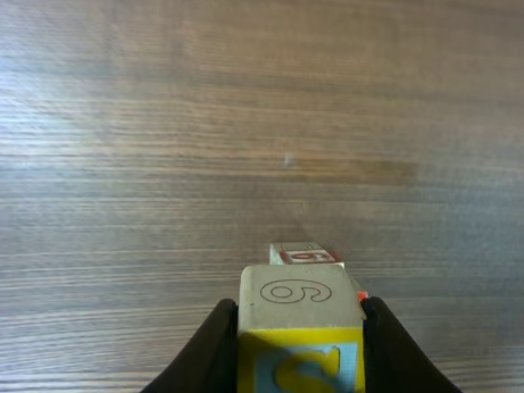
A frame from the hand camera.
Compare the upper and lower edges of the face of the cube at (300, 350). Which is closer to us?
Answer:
Upper.
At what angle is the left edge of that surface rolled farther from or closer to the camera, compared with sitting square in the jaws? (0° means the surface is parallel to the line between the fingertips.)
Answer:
4° closer.
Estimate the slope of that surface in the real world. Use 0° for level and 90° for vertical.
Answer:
7°.
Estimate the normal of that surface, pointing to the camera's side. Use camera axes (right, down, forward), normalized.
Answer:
(-0.04, 0.12, -0.99)
